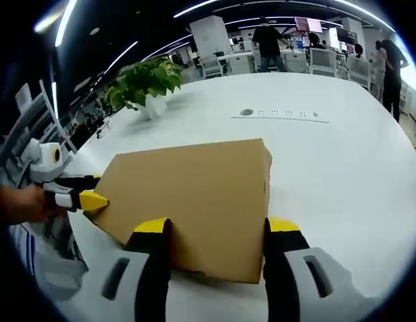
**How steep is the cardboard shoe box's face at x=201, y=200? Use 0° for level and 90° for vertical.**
0 degrees

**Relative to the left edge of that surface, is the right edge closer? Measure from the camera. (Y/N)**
Y

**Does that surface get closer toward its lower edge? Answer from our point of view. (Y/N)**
Y

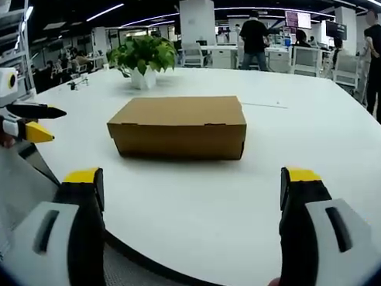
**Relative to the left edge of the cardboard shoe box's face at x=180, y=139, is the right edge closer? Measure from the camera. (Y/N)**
Y

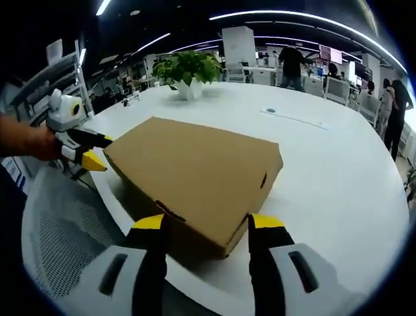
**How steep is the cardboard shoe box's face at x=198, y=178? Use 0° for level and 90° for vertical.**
1 degree

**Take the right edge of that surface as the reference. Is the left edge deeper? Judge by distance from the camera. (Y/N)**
Y

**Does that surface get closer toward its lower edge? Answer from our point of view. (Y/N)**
Y

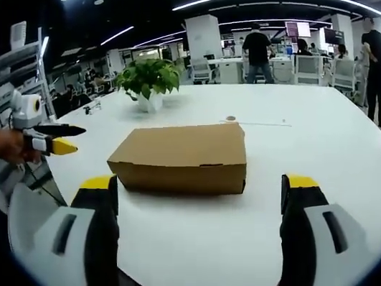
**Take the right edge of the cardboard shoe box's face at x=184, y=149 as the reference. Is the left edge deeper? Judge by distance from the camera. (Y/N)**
Y

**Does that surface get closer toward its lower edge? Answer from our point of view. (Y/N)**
Y

